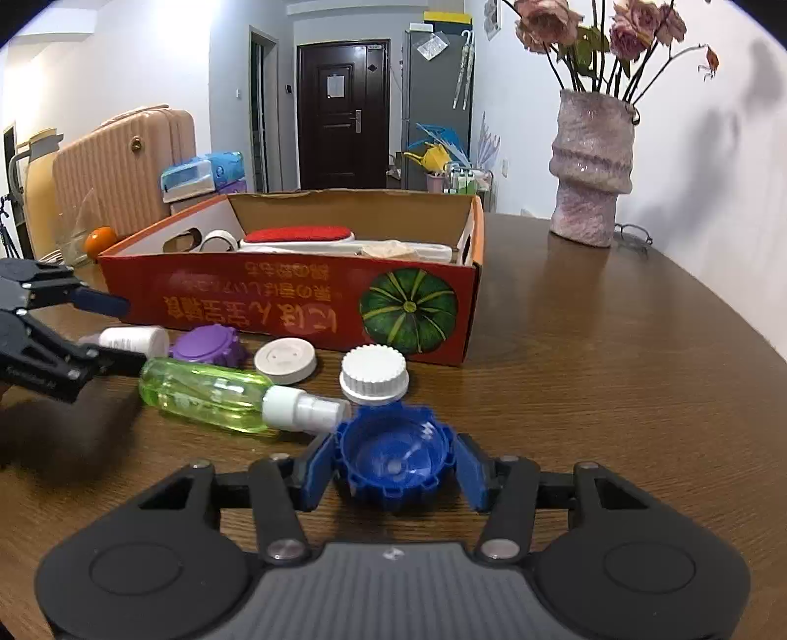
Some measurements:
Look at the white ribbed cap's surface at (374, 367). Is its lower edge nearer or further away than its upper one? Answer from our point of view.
nearer
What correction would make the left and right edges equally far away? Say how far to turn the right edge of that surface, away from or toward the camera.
turn it away from the camera by 4°
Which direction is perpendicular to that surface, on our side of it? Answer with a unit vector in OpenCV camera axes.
(-0.01, -0.84, -0.54)
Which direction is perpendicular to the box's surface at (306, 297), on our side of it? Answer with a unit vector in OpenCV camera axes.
(-0.20, 0.52, -0.83)
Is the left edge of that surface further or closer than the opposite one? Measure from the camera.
further
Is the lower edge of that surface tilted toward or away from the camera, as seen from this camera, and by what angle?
away by 31°
